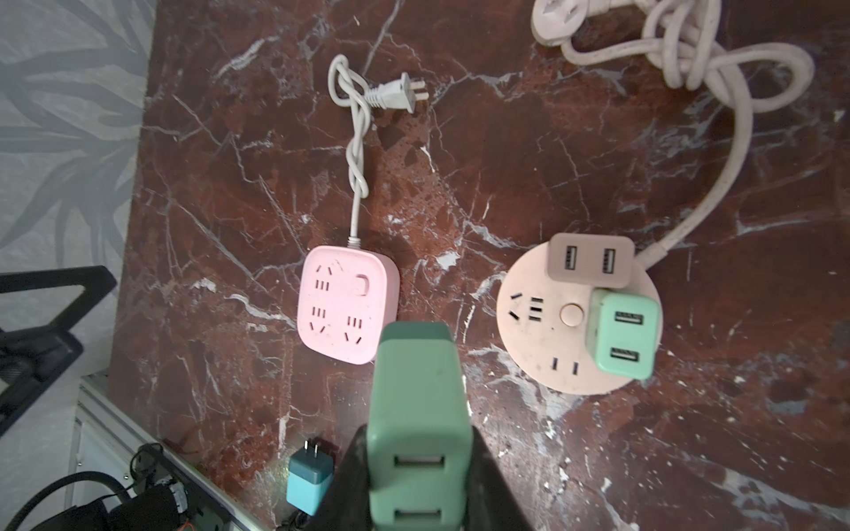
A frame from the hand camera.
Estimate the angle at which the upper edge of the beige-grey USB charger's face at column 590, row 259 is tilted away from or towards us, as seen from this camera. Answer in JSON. {"direction": "away", "degrees": 2}
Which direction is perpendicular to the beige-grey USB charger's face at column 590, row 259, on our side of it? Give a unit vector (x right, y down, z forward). [-0.37, -0.01, -0.93]
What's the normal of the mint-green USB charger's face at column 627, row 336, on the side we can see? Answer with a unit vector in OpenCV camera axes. [-0.39, -0.01, -0.92]
